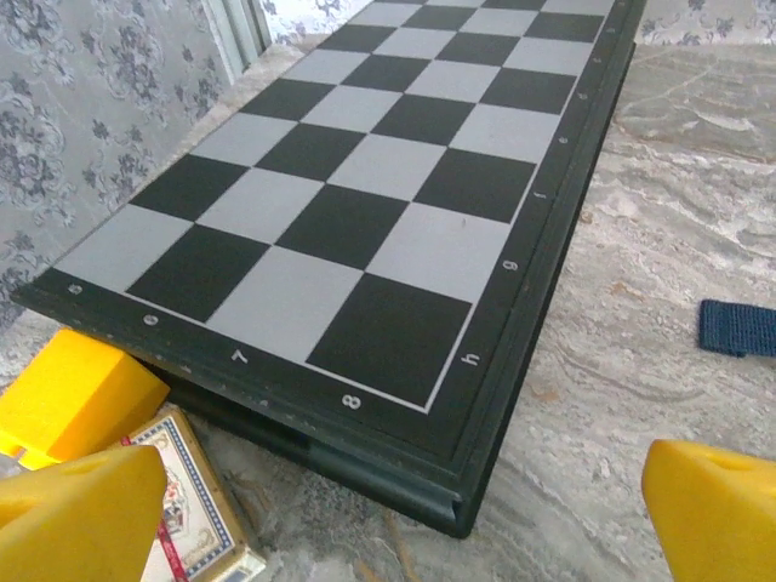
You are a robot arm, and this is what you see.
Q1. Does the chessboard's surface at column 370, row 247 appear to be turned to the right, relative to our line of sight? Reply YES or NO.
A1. NO

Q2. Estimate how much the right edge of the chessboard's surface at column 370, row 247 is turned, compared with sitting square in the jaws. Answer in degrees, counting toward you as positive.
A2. 5

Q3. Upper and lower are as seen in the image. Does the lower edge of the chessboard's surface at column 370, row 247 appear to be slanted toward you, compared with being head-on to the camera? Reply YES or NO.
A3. YES

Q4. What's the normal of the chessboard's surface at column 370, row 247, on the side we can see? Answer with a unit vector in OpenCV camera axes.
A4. (-0.11, -0.65, -0.76)

